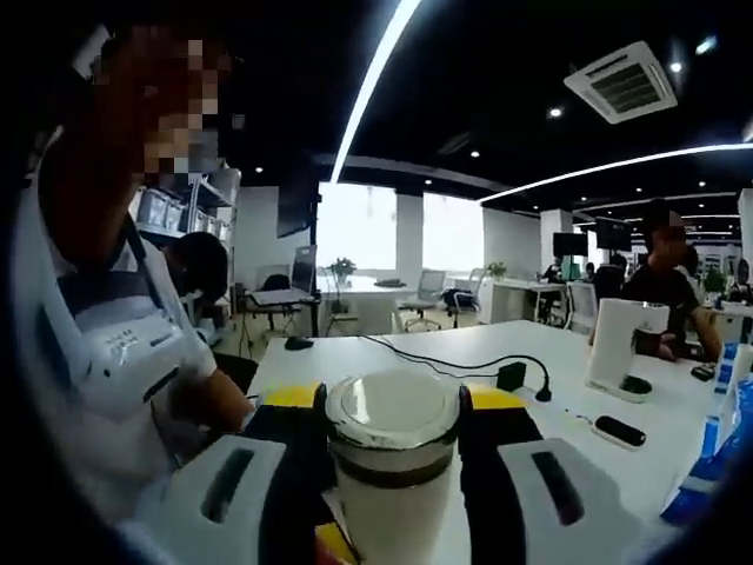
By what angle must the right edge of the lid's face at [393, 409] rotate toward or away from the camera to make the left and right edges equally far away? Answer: Turn it away from the camera by 1°.
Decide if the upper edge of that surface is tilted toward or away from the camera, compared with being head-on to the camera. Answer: Away.
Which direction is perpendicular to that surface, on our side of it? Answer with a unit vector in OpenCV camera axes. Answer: (-0.03, -0.96, -0.27)
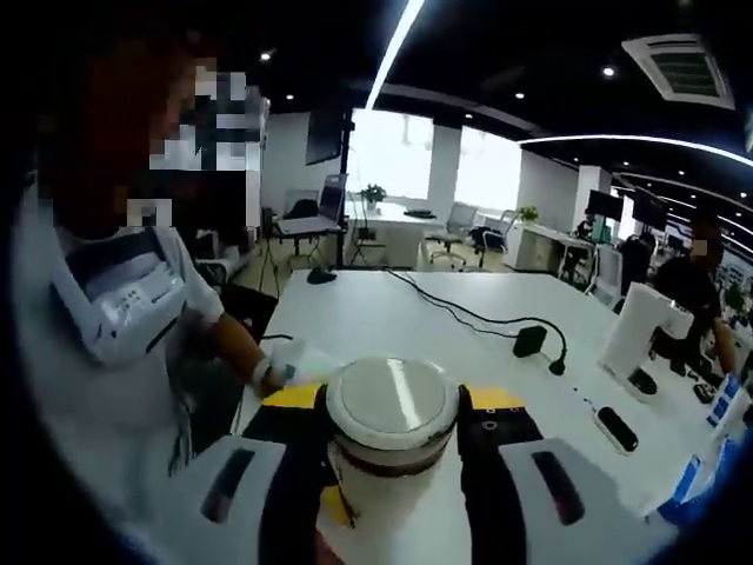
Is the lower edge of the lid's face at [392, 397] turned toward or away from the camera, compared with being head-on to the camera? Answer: Toward.
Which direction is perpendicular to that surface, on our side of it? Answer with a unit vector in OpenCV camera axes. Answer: (-0.02, -0.87, -0.49)
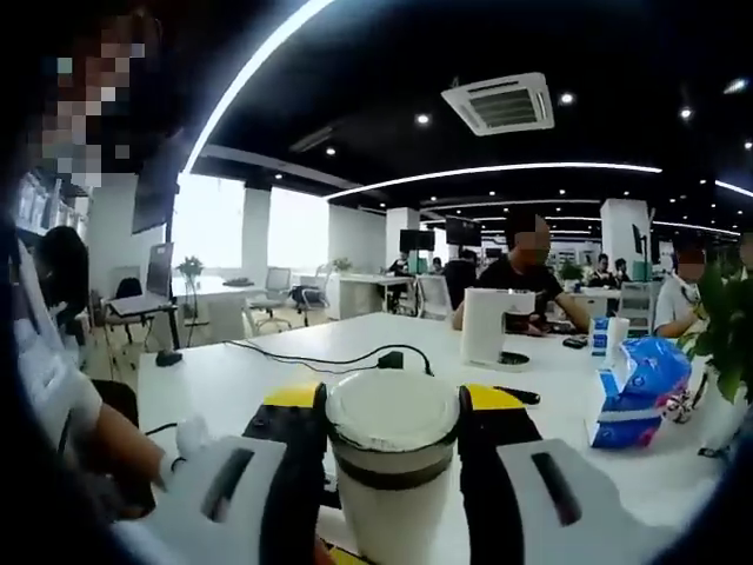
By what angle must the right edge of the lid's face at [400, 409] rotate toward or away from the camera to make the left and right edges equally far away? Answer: Turn it toward the camera by 4°.
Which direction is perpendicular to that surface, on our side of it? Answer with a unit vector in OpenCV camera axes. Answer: (0.01, -0.93, -0.37)
